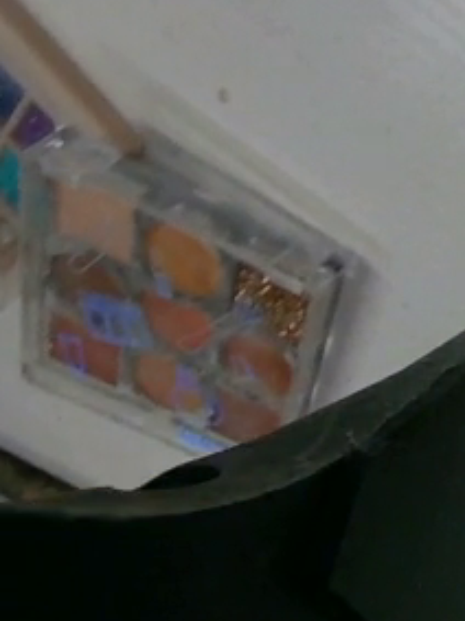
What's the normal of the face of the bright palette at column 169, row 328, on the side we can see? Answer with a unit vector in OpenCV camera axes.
x=-0.54, y=0.56, z=-0.63
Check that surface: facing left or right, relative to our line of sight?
left
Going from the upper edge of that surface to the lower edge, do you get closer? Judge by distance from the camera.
no
